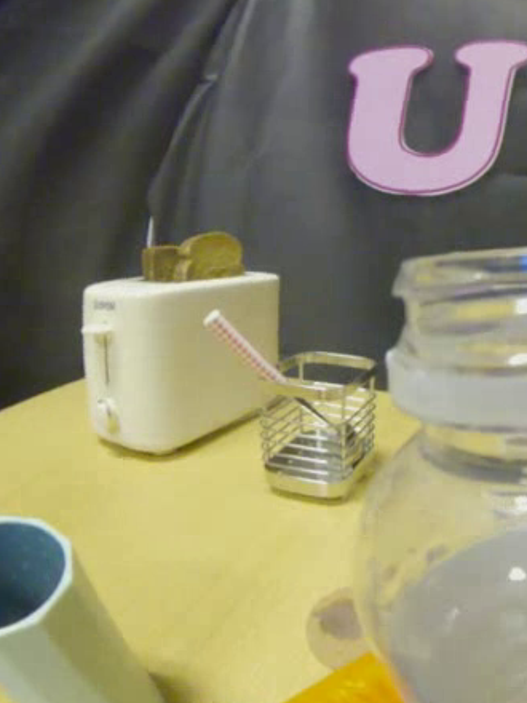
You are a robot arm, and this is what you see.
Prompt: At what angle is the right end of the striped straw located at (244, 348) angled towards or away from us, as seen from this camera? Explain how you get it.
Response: Ends: right (281, 382); left (208, 313)
Axis, left to right (right, down, forward): [0.66, 0.65, 0.37]
Result: Away from us by 20°.

